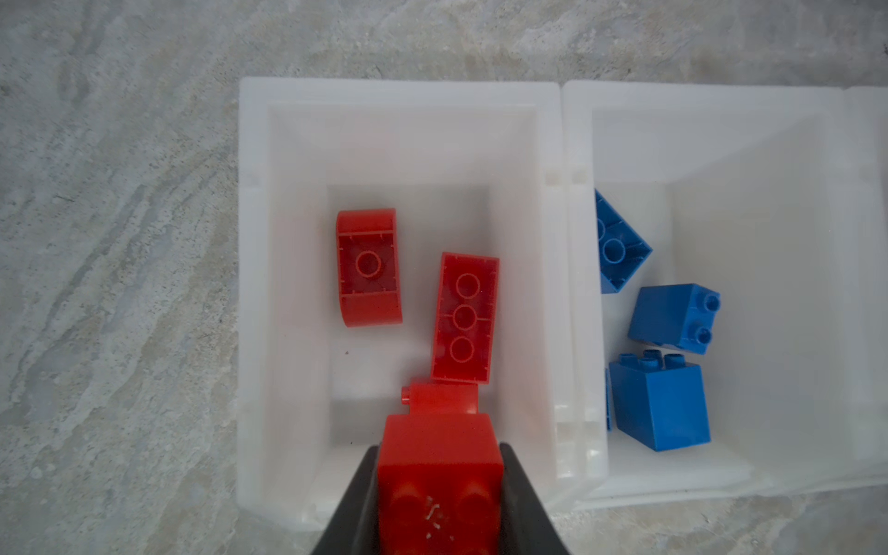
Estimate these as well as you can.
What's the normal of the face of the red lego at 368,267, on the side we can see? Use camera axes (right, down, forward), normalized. x=0.12, y=-0.13, z=-0.98
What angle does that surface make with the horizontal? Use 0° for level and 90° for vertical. 4 degrees
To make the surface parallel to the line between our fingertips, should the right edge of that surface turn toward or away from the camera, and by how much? turn it 5 degrees toward the camera
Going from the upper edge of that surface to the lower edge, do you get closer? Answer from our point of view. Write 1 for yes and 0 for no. 1
